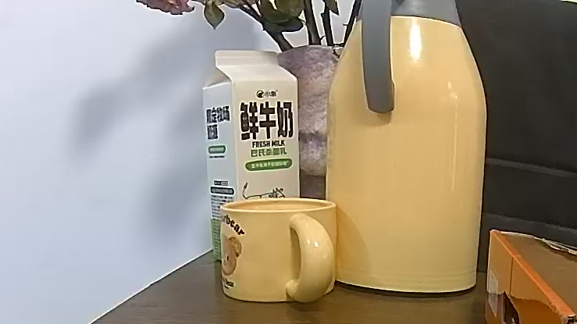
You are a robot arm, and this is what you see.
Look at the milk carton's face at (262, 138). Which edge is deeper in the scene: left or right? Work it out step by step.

Normal (right, down, forward): (0.50, 0.00, -0.87)
Result: the right edge

